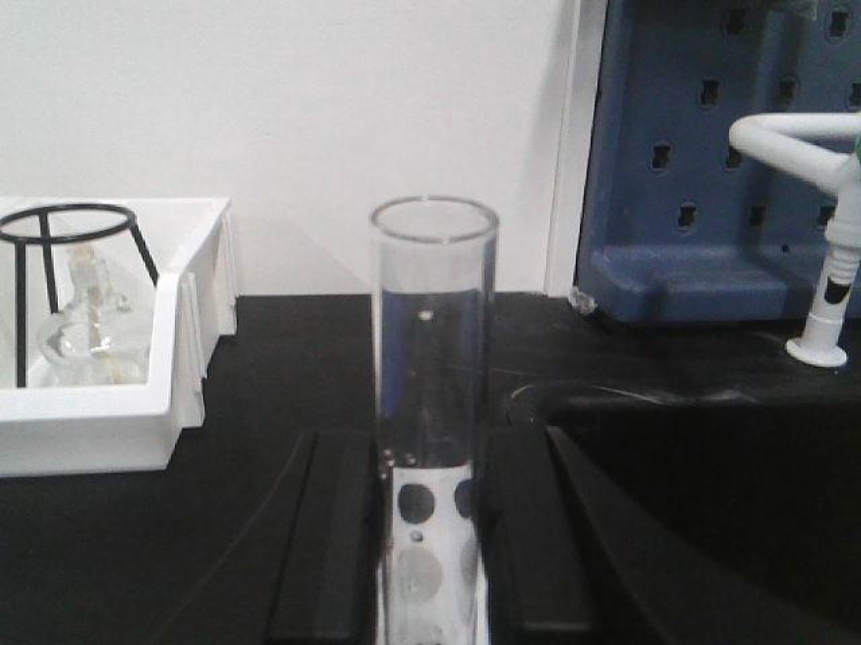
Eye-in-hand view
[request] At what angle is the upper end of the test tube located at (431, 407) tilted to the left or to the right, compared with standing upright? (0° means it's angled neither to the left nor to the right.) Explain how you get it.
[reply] Ends: upper (434, 196); lower (428, 644)
Axis, lower to upper (right, down, forward): x=0.01, y=-0.96, z=-0.26
Up: x=0.02, y=-0.91, z=-0.42
Result: 1 degree to the left
